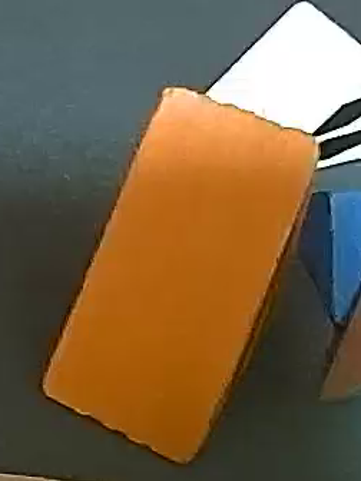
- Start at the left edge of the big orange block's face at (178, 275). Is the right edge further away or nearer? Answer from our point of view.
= Nearer.
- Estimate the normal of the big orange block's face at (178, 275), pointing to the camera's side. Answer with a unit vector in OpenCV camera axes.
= [-0.17, -0.13, -0.98]
